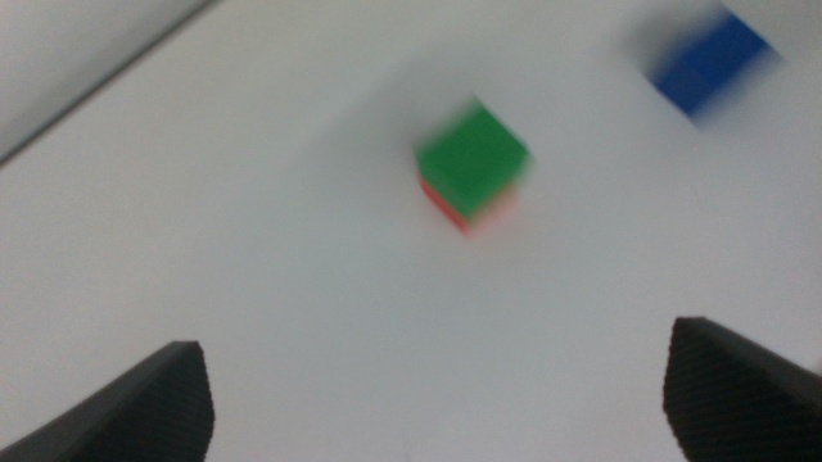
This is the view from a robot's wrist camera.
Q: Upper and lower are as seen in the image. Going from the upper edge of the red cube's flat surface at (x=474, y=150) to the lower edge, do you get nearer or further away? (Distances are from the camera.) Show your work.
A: Normal (right, down, forward): (-0.10, -0.09, -0.99)
Result: nearer
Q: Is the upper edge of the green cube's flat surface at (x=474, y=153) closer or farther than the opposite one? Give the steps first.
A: Normal (right, down, forward): (-0.10, -0.09, -0.99)
Result: farther
